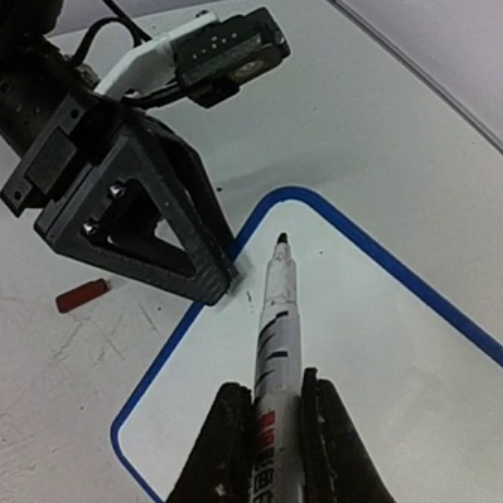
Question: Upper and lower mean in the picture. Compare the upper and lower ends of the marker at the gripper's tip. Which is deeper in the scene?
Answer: The upper end.

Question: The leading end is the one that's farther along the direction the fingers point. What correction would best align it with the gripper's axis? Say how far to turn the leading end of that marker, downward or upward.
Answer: Turn it 6° upward.

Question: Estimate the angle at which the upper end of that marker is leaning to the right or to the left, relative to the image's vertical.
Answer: 2° to the right.

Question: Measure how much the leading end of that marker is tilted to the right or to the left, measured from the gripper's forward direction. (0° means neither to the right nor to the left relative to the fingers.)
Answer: 2° to the right.

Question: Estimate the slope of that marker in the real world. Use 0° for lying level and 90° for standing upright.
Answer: 24°.

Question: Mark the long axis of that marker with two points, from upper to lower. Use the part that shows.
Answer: <282, 234> and <273, 502>

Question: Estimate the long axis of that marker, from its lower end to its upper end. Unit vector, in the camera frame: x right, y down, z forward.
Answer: x=0.07, y=-0.53, z=0.84

